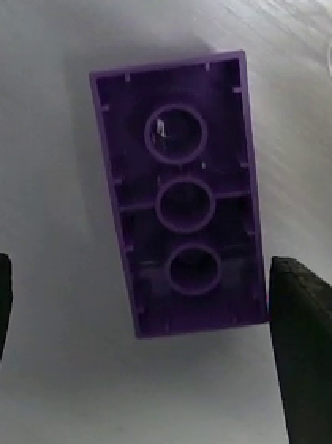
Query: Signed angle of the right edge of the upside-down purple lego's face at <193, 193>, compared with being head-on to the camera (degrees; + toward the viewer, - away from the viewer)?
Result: -2
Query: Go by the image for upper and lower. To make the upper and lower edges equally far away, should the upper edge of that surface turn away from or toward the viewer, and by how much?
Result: turn it 14 deg away from the viewer
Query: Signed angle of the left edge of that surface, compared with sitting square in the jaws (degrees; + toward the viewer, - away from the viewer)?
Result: 0
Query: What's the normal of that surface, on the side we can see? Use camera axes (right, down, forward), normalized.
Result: x=0.00, y=0.29, z=-0.96
